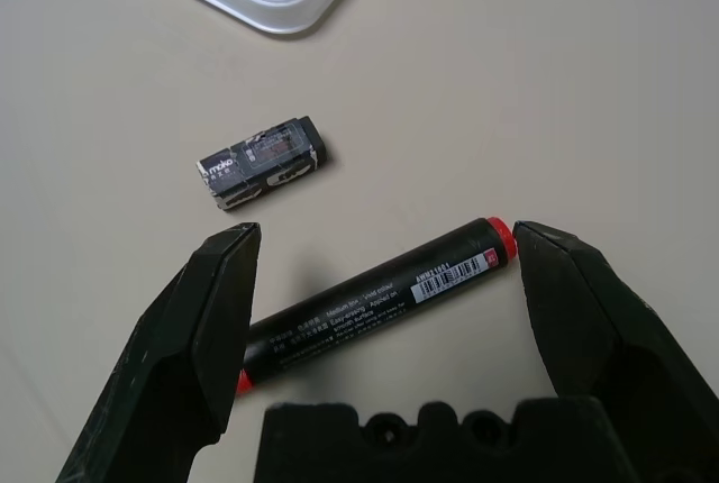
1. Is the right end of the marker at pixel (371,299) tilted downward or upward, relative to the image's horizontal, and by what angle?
up by 26°
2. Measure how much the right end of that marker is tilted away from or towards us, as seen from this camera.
away by 4°
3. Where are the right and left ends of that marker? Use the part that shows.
(510,231) and (228,369)
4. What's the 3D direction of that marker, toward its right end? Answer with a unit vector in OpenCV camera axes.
(0.90, -0.42, 0.10)
